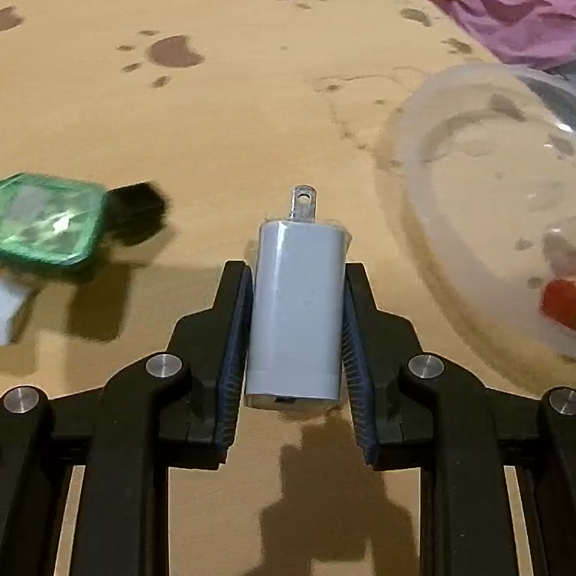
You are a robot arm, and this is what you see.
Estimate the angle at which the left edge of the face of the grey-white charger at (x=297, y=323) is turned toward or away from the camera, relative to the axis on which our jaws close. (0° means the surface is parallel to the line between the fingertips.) 5° toward
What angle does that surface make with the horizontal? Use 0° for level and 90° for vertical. 8°
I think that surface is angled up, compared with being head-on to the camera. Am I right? yes
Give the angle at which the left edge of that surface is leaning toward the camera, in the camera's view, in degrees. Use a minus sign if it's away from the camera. 7
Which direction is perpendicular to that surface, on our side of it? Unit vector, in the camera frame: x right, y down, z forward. [0.10, -0.33, -0.94]
